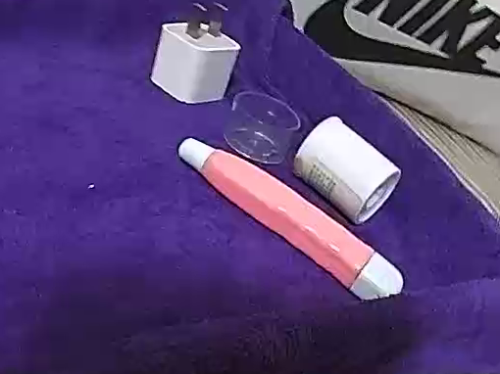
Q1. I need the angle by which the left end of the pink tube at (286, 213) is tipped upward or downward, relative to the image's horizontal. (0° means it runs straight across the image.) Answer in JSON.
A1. {"direction": "up", "degrees": 36}

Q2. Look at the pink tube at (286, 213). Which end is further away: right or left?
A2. the left end

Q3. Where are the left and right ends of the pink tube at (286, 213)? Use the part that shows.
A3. (181, 145) and (384, 290)

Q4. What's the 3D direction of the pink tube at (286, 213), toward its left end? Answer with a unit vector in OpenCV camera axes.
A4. (-0.80, -0.54, 0.25)

